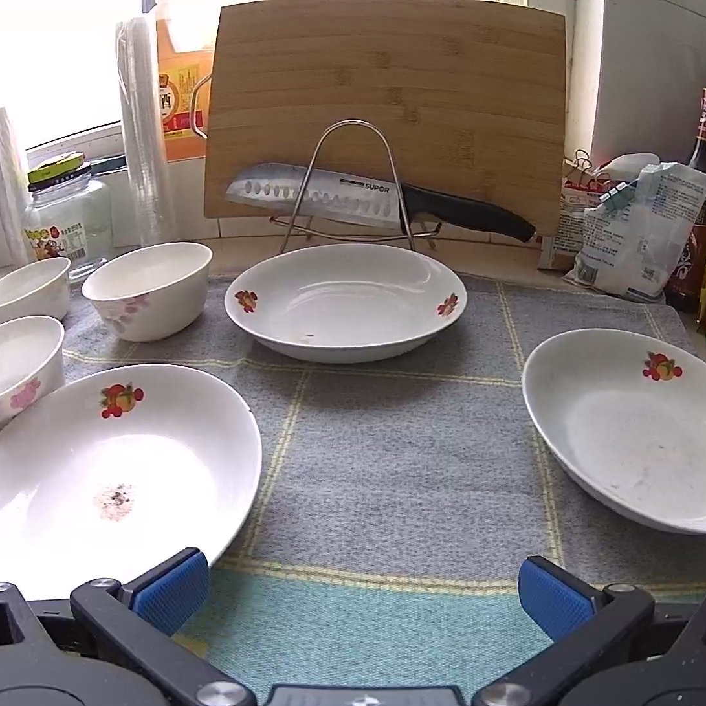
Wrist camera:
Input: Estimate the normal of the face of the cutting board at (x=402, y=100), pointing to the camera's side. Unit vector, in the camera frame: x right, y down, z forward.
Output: x=-0.13, y=0.23, z=-0.96
